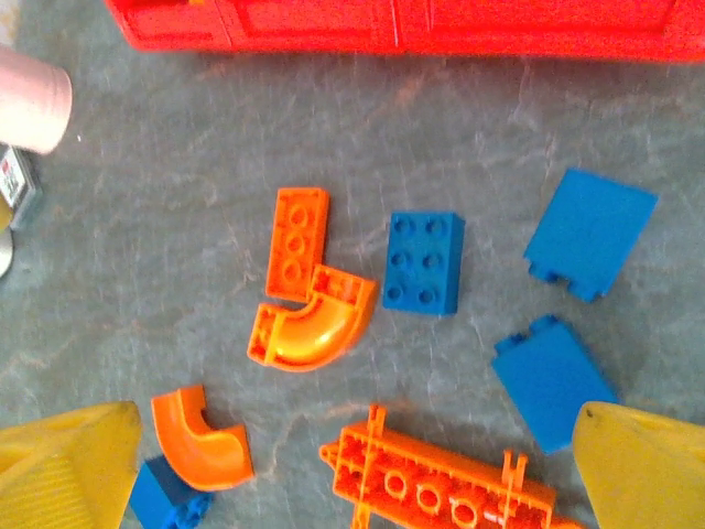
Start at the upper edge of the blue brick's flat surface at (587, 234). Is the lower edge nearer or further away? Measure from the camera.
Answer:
nearer
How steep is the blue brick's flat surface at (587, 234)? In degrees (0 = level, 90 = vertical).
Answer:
0 deg
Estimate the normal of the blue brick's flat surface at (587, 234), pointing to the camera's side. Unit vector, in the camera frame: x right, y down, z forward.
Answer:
[-0.51, -0.09, -0.85]
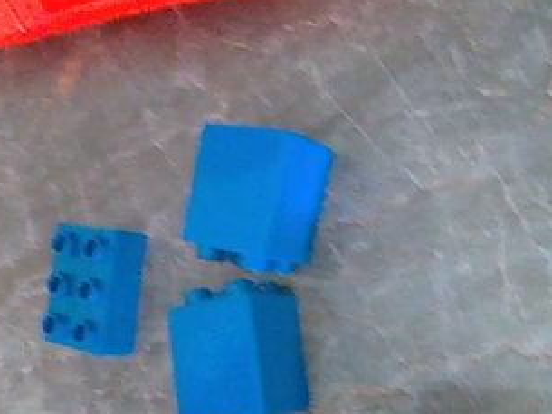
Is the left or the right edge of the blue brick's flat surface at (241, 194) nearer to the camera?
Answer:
the right edge
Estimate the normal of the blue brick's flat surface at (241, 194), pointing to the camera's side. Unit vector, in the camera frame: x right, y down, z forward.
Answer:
[-0.47, -0.13, -0.88]
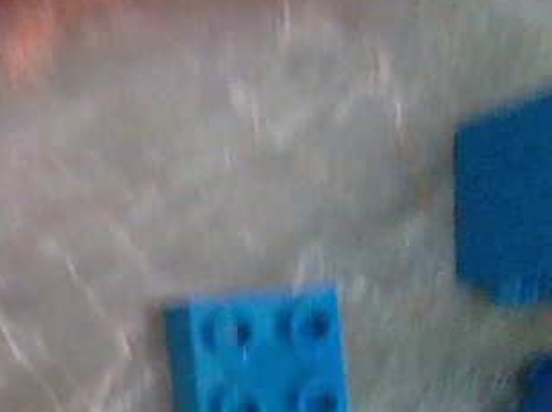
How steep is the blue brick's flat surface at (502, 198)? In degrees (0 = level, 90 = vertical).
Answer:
89 deg
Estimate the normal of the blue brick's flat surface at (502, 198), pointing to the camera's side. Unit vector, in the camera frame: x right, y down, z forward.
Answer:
[-0.91, 0.00, -0.41]
